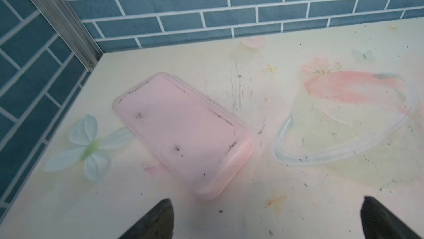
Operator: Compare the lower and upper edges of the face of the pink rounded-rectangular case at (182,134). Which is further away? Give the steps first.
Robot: Normal (right, down, forward): x=-0.21, y=-0.61, z=-0.76
Result: The upper edge.
